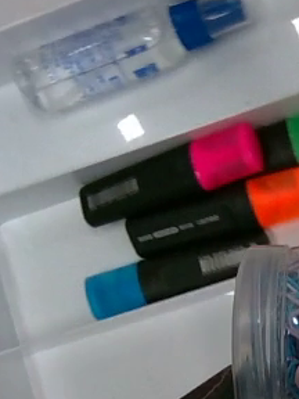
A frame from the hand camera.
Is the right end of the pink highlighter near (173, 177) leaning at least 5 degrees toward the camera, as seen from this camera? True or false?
true

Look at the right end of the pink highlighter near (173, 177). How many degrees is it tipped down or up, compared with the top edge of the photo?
22 degrees up

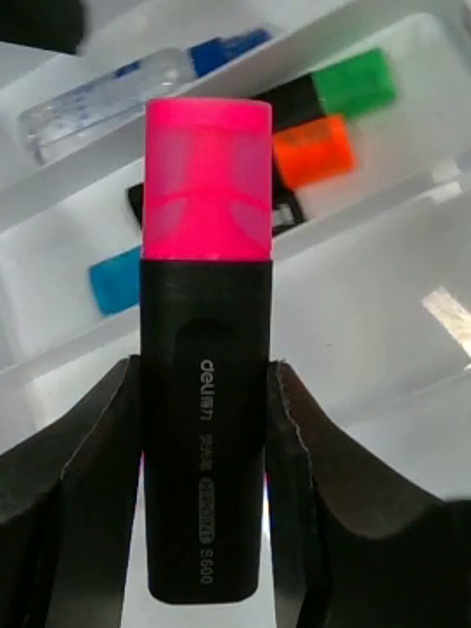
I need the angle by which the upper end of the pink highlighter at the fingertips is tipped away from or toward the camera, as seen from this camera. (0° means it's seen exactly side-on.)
9 degrees toward the camera

